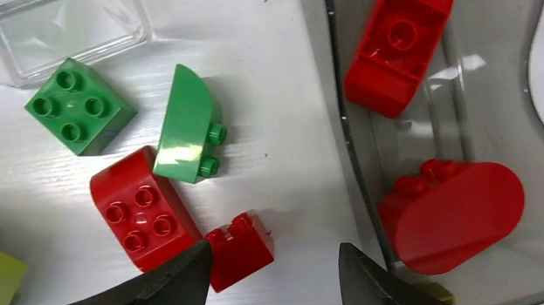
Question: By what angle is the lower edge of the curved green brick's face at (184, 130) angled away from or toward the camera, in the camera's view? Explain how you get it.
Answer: Normal (right, down, forward): x=0.00, y=-0.01, z=-1.00
Result: Toward by 4°.

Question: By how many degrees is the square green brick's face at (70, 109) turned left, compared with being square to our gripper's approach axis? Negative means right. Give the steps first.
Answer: Normal (right, down, forward): x=0.02, y=-0.01, z=-1.00
Fingers: x=0.04, y=-0.65, z=0.76
Result: -5

